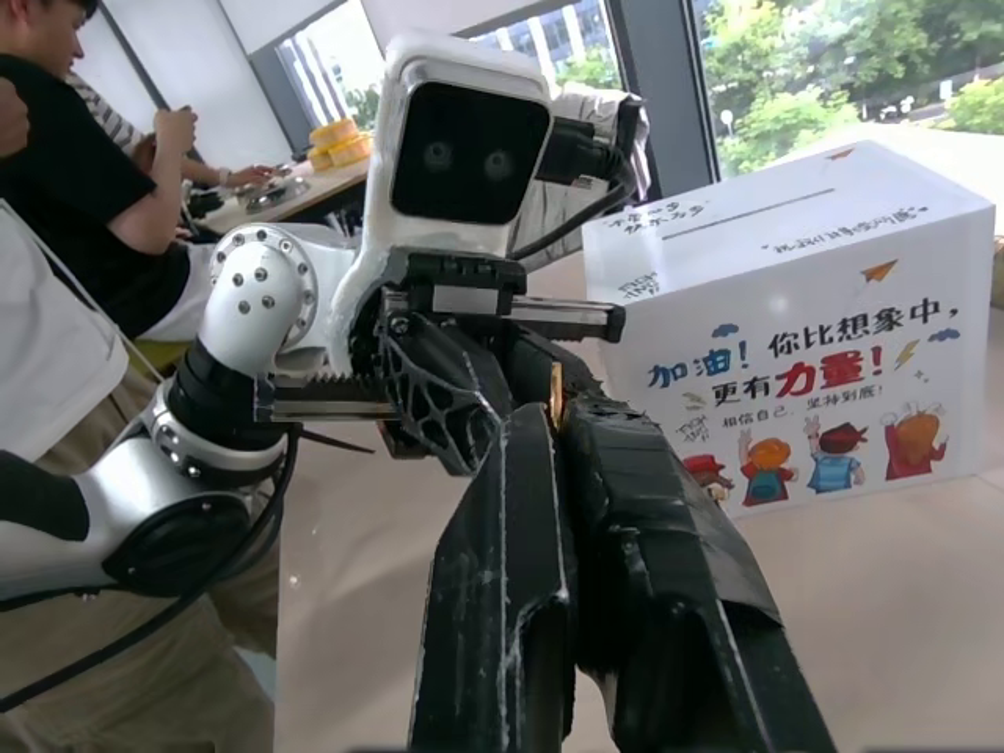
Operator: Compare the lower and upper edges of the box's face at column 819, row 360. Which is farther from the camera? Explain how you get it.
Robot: Normal (right, down, forward): [-0.17, 0.52, -0.84]
Result: The lower edge
